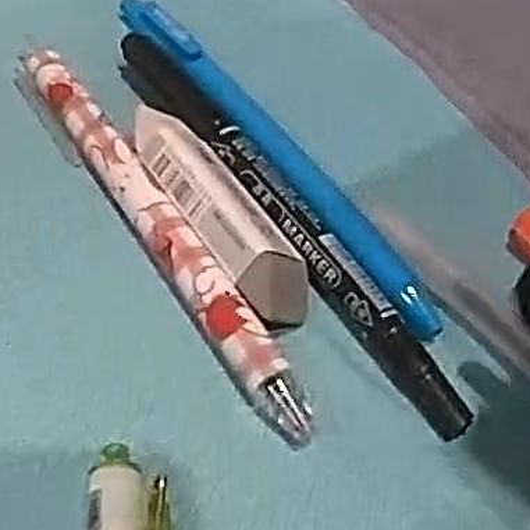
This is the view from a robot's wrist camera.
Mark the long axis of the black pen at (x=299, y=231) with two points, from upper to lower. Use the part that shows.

(x=124, y=37) and (x=461, y=434)

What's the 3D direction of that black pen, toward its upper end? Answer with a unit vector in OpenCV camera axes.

(-0.55, -0.69, 0.47)

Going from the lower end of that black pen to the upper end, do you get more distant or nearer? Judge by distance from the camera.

More distant

